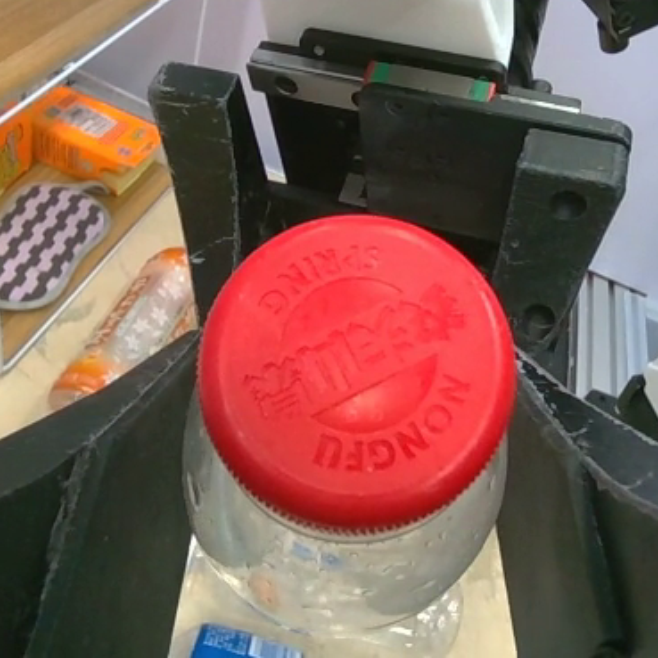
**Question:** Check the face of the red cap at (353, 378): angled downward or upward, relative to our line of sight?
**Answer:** Upward

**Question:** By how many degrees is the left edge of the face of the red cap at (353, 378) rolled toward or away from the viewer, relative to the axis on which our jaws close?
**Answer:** 3° away from the viewer

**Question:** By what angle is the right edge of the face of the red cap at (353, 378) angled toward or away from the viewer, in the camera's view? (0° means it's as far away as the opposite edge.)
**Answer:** 4° toward the viewer

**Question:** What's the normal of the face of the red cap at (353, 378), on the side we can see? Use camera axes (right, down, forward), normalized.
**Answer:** [-0.10, -0.37, -0.92]

